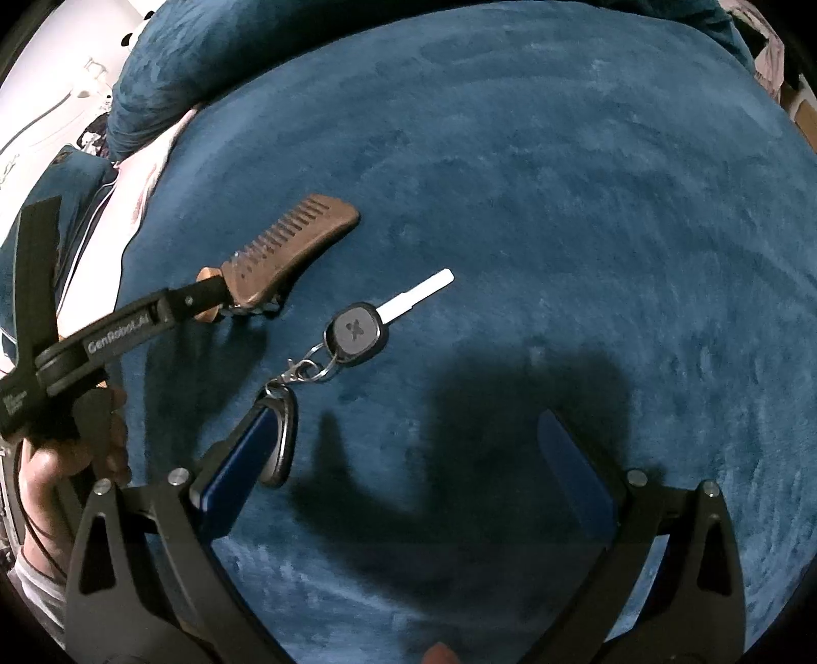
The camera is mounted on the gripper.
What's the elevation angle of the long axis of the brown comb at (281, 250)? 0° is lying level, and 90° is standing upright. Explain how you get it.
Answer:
Ends: right (347, 197); left (220, 308)
Axis, left to right (right, down, forward): (0.68, -0.69, 0.24)
Up: (-0.29, -0.29, -0.91)
Result: 13°
